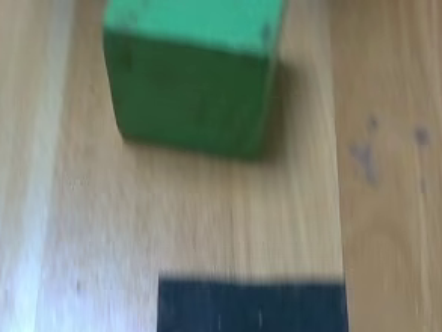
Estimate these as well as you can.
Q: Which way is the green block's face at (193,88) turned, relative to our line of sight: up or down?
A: down
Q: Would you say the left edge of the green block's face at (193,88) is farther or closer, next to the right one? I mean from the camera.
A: farther
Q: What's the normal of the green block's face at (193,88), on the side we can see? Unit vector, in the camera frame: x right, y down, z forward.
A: (-0.12, 0.77, -0.63)
